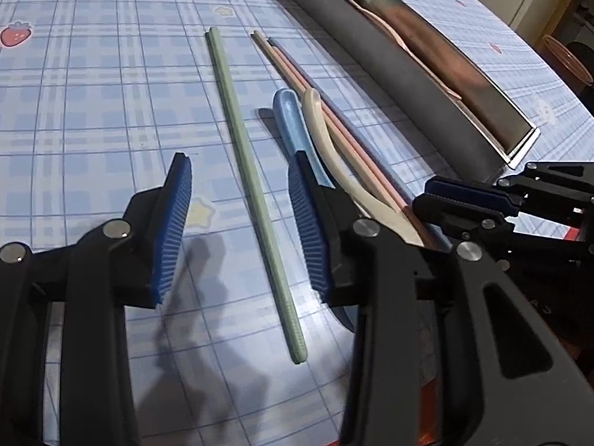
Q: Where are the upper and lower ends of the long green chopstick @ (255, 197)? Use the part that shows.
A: (211, 27) and (301, 362)
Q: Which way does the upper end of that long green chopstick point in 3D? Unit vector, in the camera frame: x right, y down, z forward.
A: x=-0.29, y=-0.90, z=0.33
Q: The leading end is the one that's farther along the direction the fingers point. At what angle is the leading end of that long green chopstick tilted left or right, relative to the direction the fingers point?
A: left by 13 degrees
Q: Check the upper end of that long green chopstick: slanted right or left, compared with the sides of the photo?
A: left
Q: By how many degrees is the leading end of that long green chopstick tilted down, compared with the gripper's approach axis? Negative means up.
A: -29
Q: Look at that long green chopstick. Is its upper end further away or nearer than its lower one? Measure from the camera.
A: further away
